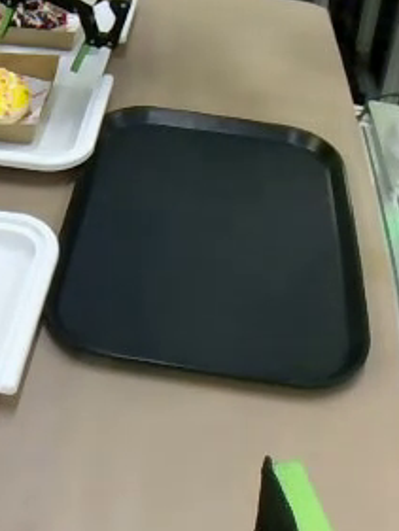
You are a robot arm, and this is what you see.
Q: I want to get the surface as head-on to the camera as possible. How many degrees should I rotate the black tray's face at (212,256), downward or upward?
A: Turn it down by 46°
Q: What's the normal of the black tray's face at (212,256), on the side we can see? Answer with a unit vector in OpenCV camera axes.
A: x=0.13, y=-0.71, z=-0.69
